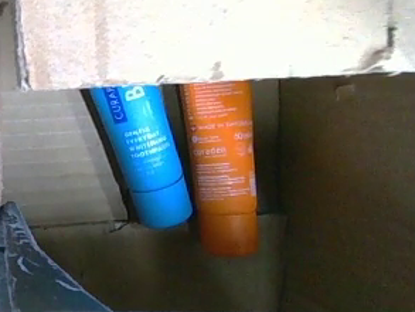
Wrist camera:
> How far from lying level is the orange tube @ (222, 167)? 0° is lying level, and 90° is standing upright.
0°
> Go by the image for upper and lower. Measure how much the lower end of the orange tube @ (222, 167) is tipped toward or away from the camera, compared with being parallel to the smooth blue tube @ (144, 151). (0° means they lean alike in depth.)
7° toward
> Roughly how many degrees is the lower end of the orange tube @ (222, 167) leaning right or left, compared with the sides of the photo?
6° right
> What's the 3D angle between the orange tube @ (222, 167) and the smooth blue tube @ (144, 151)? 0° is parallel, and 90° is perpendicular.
12°
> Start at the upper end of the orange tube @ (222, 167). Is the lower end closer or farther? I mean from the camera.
farther
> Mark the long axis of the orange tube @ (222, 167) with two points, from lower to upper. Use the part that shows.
(231, 255) and (212, 81)
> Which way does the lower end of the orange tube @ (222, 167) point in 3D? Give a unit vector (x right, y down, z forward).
[0.10, 0.98, 0.18]
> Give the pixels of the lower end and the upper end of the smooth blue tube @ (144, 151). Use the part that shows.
(169, 227) and (120, 77)
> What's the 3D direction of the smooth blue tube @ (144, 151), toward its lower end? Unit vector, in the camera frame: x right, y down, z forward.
[0.26, 0.92, 0.30]
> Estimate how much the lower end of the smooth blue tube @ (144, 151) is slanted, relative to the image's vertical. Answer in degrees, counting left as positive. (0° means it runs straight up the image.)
-18
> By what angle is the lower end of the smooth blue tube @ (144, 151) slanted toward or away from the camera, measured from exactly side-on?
15° away
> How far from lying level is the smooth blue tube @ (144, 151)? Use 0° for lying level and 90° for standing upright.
2°
